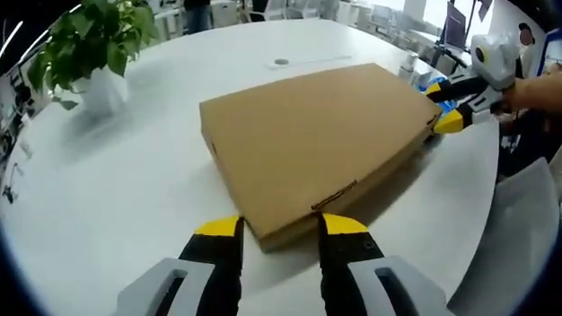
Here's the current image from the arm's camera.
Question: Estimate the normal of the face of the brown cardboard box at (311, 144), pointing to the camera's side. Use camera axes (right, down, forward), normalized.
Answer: [0.03, -0.60, -0.80]

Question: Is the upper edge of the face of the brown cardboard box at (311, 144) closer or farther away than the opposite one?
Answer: Farther away

